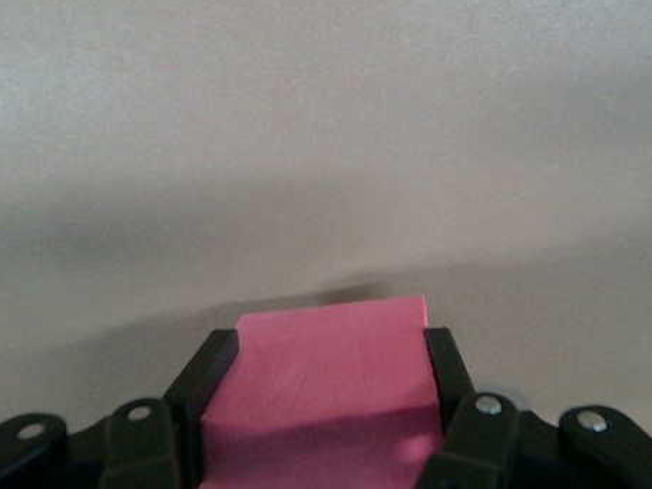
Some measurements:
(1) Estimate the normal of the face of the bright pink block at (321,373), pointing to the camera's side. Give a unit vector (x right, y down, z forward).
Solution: x=-0.12, y=-0.92, z=-0.38
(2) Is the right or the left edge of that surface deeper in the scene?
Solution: left
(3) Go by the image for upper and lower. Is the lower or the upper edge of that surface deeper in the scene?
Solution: upper
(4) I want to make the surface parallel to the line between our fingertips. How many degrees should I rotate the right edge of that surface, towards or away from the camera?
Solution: turn it 5° away from the camera
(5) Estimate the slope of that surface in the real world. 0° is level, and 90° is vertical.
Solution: 83°
